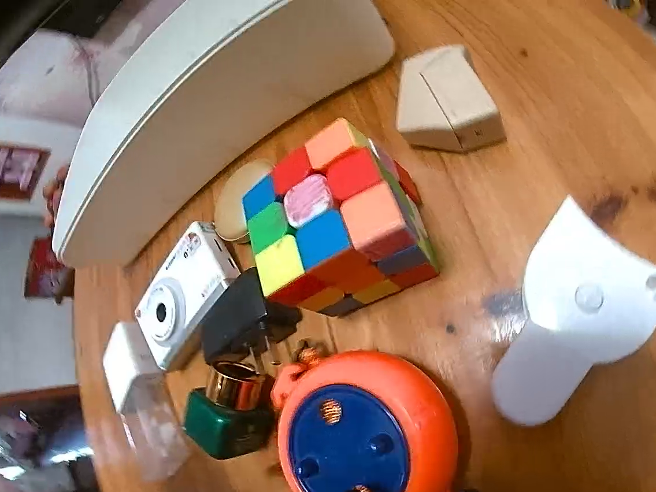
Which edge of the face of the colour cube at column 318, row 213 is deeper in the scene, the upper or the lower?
Upper
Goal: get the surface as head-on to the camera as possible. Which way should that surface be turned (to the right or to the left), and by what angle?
Turn it right by 32 deg
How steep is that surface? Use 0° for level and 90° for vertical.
5 deg
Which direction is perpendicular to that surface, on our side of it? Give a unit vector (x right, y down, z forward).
[-0.48, -0.27, -0.84]
